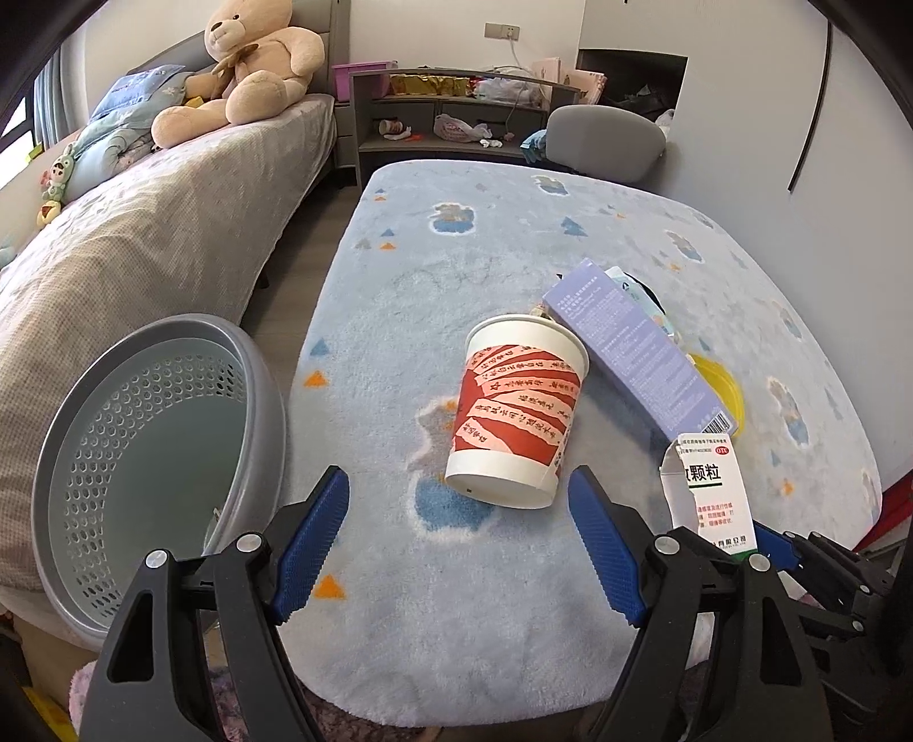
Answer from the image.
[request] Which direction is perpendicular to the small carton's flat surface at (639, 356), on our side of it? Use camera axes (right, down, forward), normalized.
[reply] x=-0.32, y=-0.15, z=-0.94
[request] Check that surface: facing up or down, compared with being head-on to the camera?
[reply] up
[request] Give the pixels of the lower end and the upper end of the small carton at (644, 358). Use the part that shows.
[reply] (719, 446) and (560, 277)
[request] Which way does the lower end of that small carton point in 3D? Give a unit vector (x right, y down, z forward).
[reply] x=0.63, y=0.70, z=-0.33
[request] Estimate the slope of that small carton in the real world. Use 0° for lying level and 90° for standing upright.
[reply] 8°
